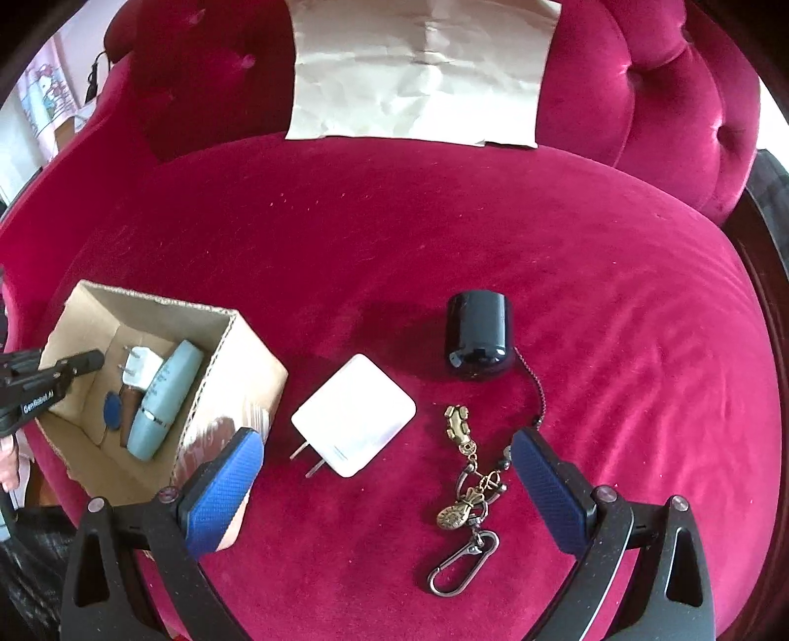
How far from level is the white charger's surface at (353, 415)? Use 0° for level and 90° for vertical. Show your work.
Normal (right, down, forward): x=-0.01, y=-0.42, z=-0.91
Up: x=-0.07, y=-0.48, z=-0.88
Result: 5°
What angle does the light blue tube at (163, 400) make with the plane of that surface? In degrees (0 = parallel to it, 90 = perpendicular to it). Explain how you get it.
Ends: lower (138, 458); upper (193, 345)
Axis, upper to lower (right, down, forward): x=-0.38, y=0.80, z=-0.46
Other normal: x=-0.01, y=-0.42, z=-0.91
Result: 5°
